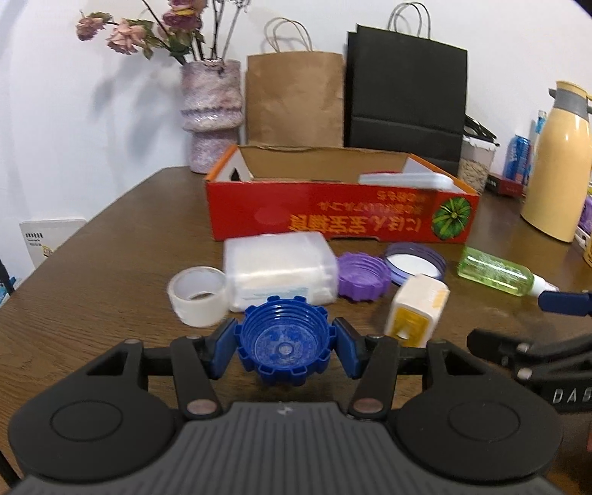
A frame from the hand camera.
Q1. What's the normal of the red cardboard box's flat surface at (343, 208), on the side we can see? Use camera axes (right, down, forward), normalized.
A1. x=0.06, y=0.54, z=-0.84

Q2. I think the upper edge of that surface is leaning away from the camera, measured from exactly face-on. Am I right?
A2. nope

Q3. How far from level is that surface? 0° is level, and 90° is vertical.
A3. 87 degrees

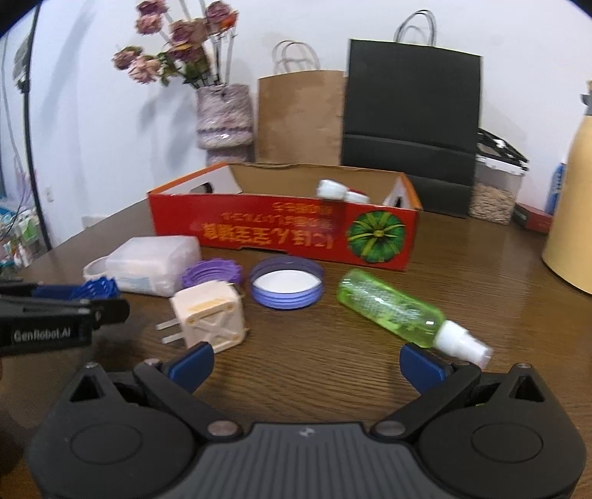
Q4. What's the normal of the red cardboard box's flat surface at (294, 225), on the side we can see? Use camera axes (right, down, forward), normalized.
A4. x=-0.26, y=0.47, z=-0.84

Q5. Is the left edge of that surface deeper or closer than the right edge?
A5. deeper

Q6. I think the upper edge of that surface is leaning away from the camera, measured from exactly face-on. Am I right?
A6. nope

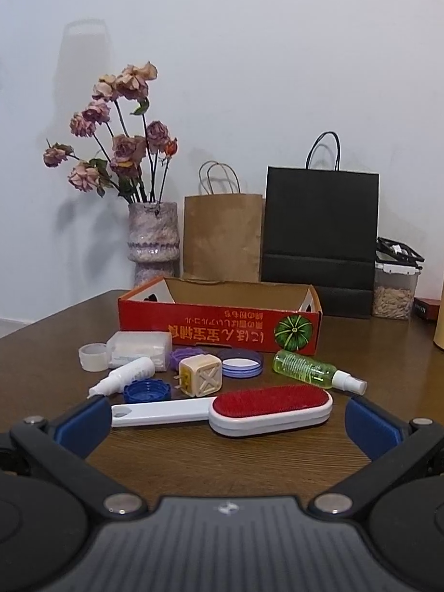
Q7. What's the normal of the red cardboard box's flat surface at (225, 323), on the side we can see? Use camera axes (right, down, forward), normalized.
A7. x=-0.17, y=0.26, z=-0.95

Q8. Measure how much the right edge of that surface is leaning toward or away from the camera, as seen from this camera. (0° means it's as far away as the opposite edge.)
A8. 10 degrees toward the camera

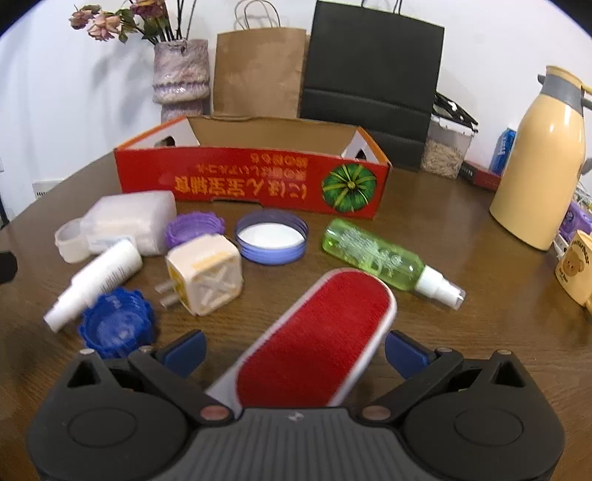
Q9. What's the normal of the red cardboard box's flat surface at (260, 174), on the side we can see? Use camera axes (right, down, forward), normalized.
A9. x=-0.06, y=0.60, z=-0.80

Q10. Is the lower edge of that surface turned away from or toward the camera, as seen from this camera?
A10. away from the camera

